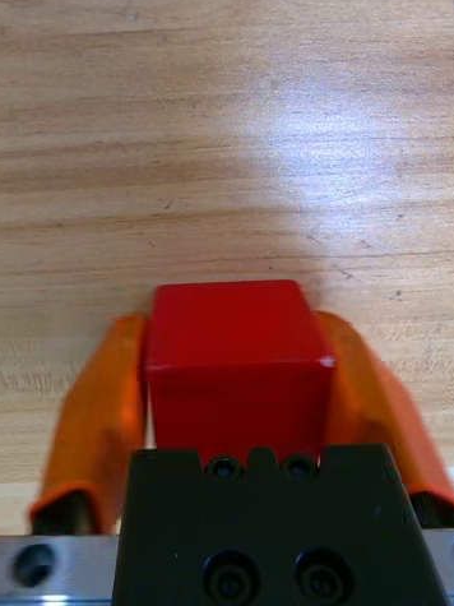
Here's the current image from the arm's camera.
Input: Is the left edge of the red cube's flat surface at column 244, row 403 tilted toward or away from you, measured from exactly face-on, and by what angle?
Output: toward by 7°
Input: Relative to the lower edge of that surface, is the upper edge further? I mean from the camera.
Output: no
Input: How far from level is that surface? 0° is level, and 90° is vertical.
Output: 1°
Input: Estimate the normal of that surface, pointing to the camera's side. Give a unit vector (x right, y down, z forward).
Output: (0.07, 0.48, -0.88)
